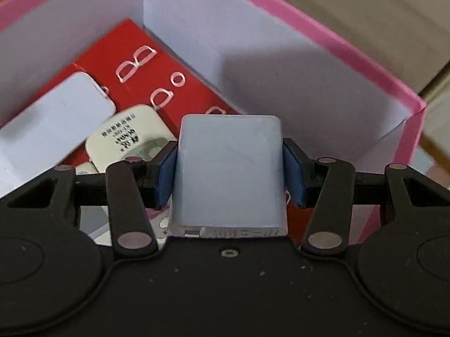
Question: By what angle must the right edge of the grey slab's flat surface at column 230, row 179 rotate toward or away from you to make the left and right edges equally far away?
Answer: turn it toward me by 1°

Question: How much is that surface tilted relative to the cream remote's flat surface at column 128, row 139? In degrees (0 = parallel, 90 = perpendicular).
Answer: 15°

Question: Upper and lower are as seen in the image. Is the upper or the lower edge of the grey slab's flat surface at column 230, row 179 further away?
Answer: the upper edge

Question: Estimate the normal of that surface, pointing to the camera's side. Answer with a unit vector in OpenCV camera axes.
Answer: x=0.01, y=-0.44, z=-0.90

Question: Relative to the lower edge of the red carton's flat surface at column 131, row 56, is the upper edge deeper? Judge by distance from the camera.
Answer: yes

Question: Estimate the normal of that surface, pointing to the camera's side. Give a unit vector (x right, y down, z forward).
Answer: x=0.26, y=-0.13, z=-0.96

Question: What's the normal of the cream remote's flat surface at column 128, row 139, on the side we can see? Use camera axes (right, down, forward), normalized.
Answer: x=0.16, y=-0.24, z=-0.96

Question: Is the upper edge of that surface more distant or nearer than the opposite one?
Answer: more distant

